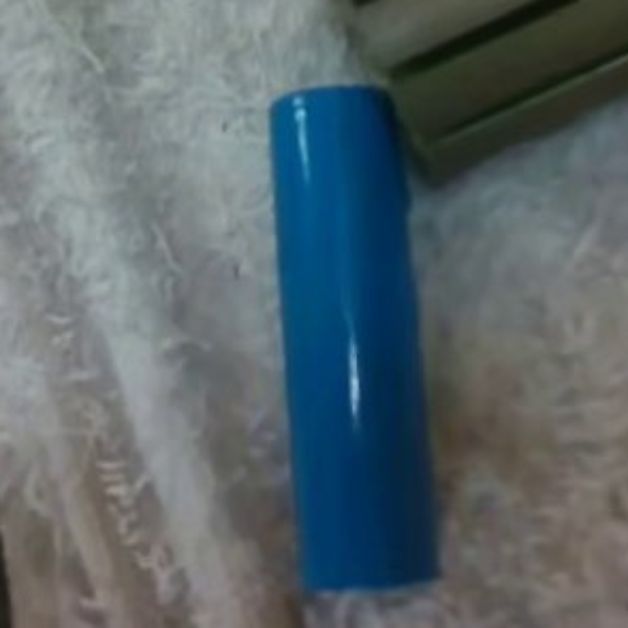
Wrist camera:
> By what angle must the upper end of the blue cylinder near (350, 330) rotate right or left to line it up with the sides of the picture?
Turn it right by 4°
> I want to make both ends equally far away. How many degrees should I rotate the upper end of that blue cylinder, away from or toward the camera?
Turn it toward the camera by 2°
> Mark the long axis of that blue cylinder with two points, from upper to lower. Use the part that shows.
(331, 87) and (371, 589)
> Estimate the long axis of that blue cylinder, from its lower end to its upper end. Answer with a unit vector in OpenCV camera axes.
(-0.07, -1.00, 0.04)
